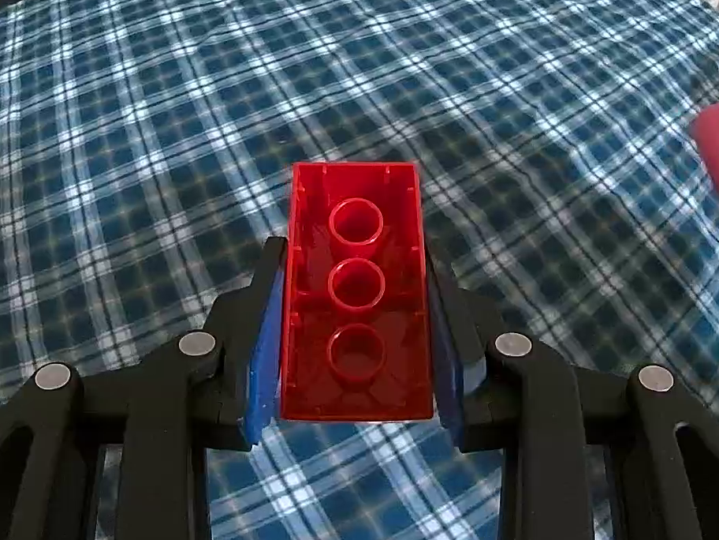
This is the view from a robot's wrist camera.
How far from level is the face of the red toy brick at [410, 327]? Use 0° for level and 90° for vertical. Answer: 10 degrees
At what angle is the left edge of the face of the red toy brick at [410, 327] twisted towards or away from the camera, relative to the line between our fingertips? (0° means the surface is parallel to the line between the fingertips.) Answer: away from the camera by 1 degree
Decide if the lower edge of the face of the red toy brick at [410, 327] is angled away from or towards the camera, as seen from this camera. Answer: towards the camera
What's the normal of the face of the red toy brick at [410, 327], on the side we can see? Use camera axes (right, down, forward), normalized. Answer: x=0.00, y=-0.28, z=-0.96
